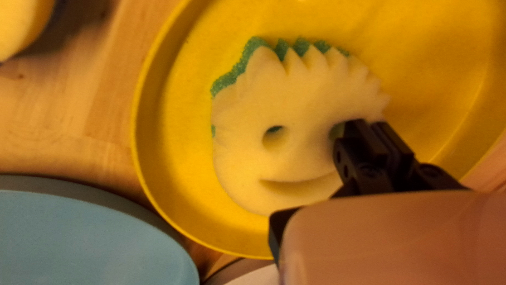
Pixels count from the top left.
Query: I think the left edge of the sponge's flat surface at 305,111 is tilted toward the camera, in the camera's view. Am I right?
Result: yes
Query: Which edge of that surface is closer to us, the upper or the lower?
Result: upper
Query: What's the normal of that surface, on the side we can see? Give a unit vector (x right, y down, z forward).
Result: (0.14, 0.46, -0.87)
